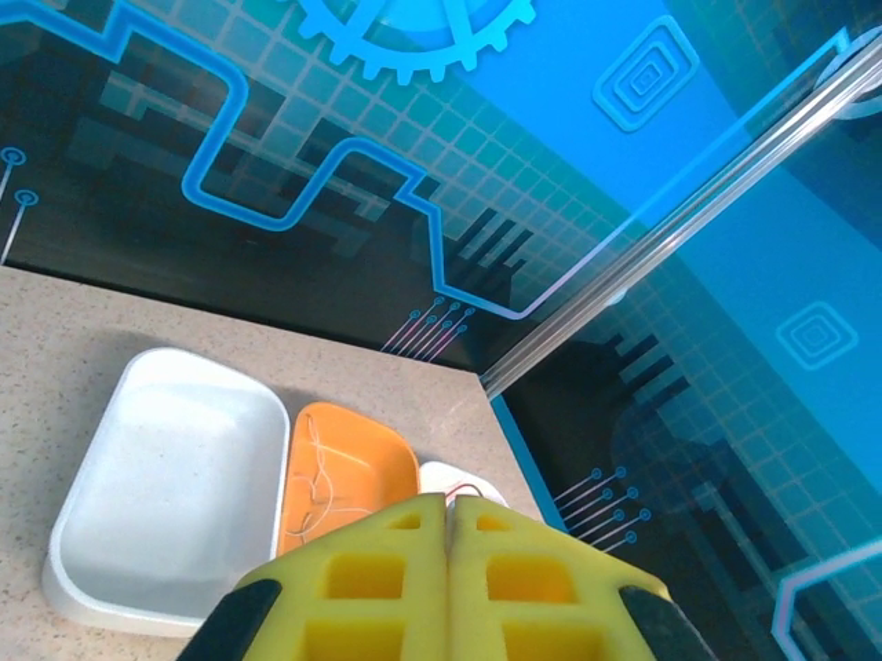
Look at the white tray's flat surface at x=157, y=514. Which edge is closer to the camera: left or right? The left edge.
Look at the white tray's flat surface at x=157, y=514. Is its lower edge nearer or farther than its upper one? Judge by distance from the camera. Nearer.
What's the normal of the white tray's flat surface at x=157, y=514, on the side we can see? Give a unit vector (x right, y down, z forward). x=0.65, y=-0.61, z=-0.45
